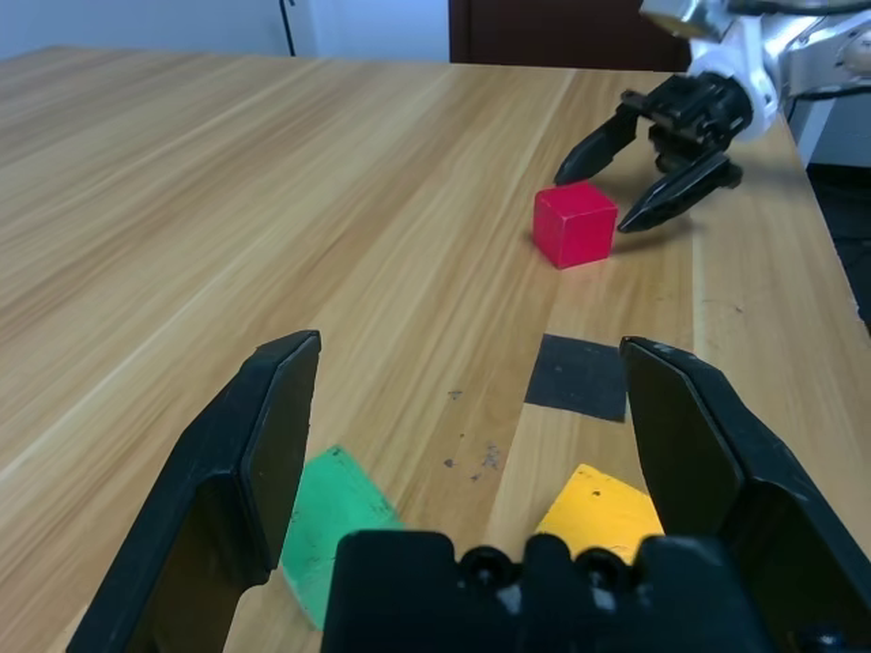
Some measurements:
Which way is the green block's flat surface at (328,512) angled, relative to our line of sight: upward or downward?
upward

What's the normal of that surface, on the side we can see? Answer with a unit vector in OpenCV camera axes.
[-0.04, -0.76, -0.65]

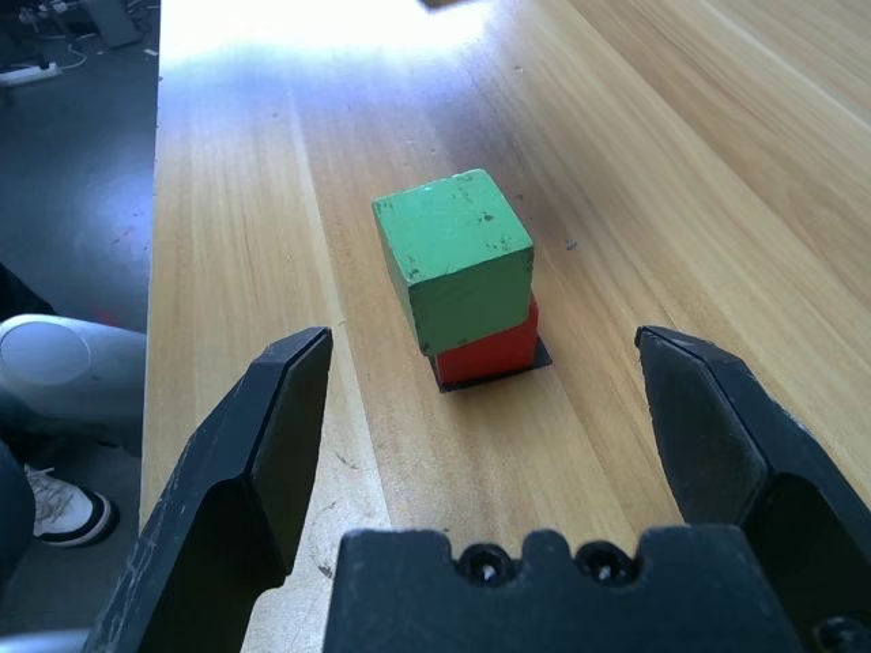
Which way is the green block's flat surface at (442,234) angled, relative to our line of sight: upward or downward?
upward

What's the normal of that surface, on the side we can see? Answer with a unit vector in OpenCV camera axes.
[-0.07, -0.56, -0.82]

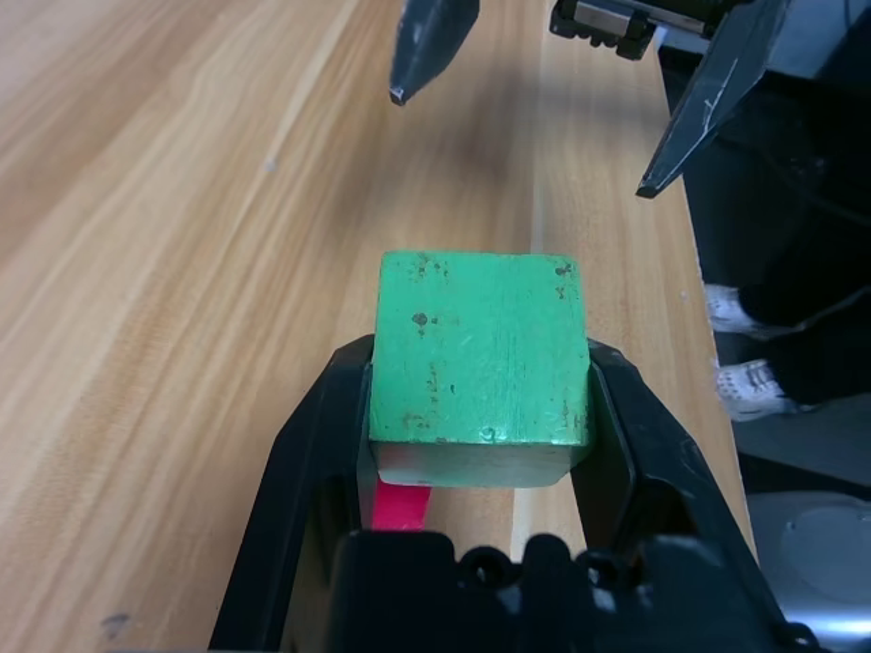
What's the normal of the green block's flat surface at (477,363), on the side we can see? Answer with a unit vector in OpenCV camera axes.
[0.05, -0.49, -0.87]

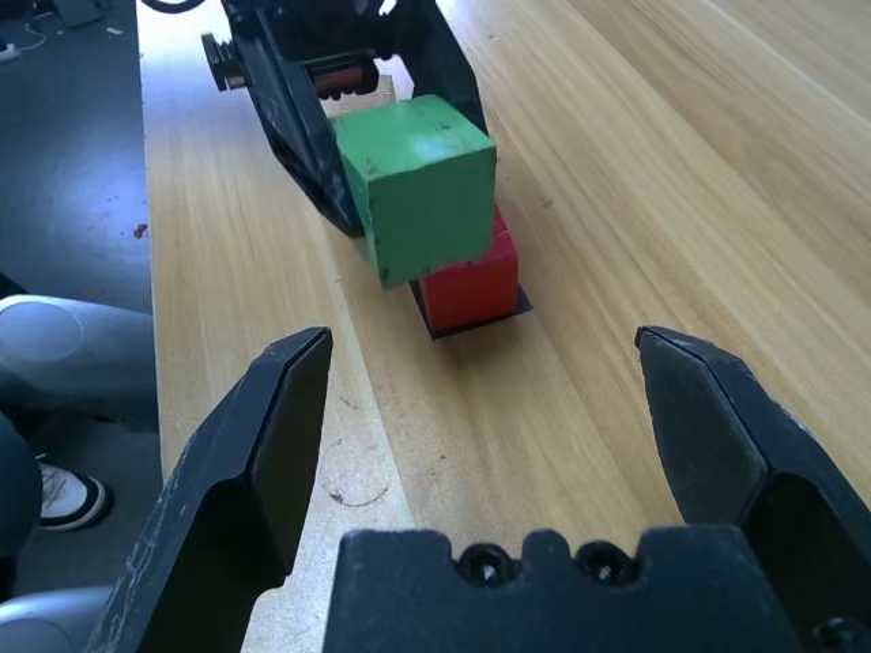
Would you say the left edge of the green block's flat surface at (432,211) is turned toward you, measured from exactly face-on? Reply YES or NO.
YES

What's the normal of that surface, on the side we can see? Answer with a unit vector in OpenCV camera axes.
[0.38, 0.64, -0.66]

